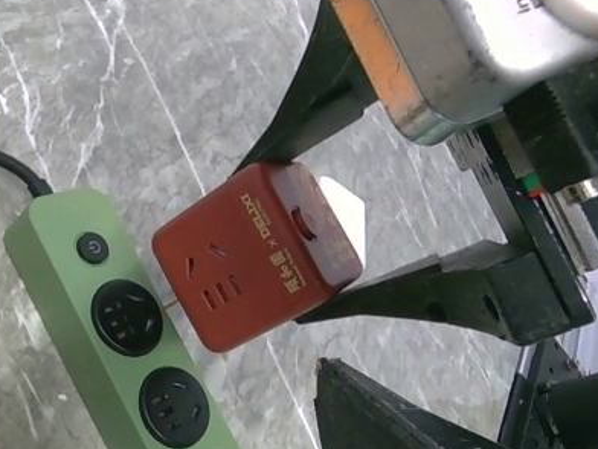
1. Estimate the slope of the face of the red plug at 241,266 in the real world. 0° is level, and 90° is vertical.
75 deg
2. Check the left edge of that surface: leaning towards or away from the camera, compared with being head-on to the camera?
away
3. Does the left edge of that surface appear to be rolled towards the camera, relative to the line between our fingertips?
no
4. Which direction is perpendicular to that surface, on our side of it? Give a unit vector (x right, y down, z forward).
x=-0.33, y=0.09, z=-0.94
